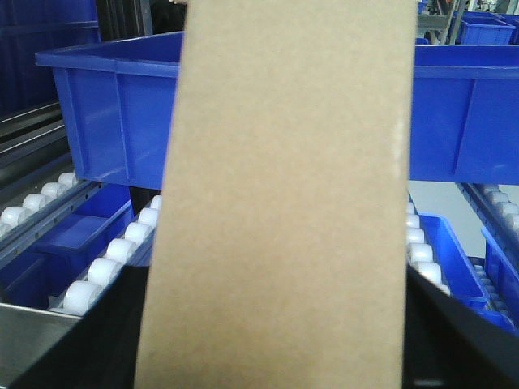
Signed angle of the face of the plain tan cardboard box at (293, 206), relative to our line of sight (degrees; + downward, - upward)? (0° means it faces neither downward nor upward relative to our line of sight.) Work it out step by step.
Normal (right, down, forward): (-0.07, -0.06, -1.00)
Result: -2
